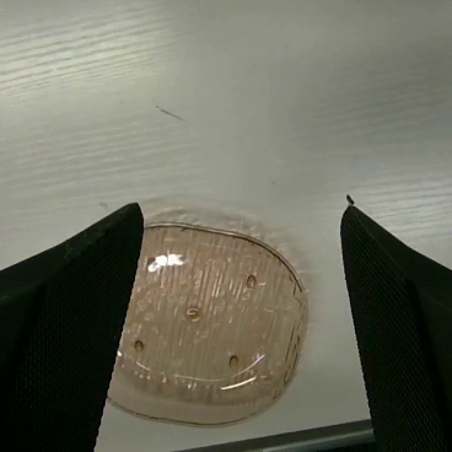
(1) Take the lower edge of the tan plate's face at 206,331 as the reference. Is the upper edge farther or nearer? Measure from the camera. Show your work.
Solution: Normal (right, down, forward): [-0.08, 0.39, -0.92]
Result: Nearer.
